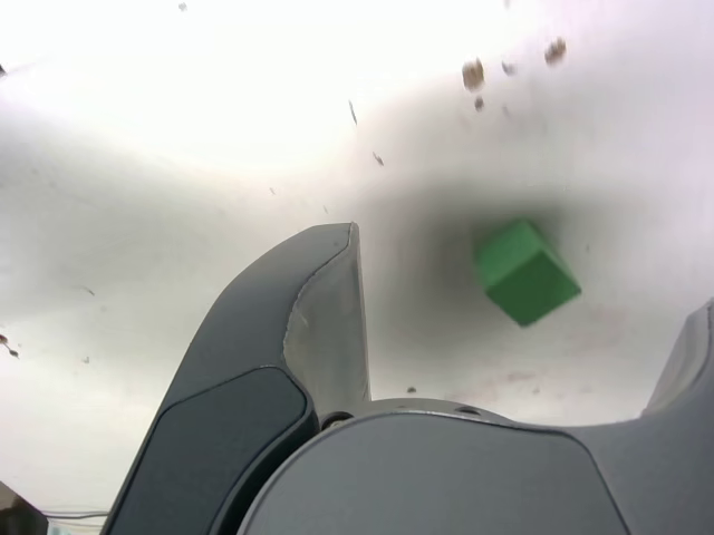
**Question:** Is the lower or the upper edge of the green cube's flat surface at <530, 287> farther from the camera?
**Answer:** Lower

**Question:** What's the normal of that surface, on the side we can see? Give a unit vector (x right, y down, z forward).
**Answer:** x=-0.09, y=0.54, z=-0.83

